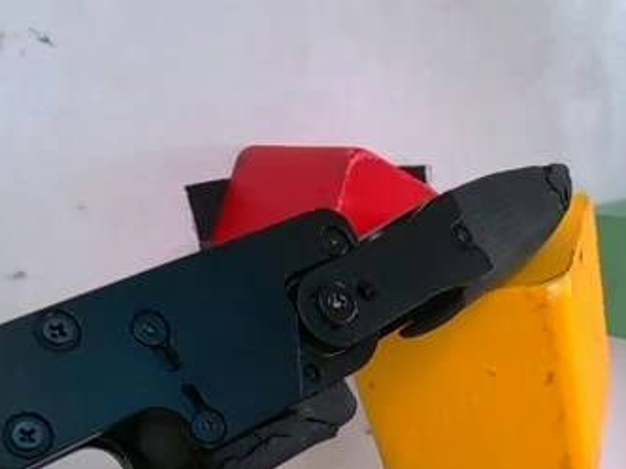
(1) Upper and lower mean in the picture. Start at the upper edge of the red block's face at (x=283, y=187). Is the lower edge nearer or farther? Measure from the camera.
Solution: nearer
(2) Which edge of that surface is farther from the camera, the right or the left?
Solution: left
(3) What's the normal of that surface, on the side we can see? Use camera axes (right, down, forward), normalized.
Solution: [-0.76, -0.32, -0.56]
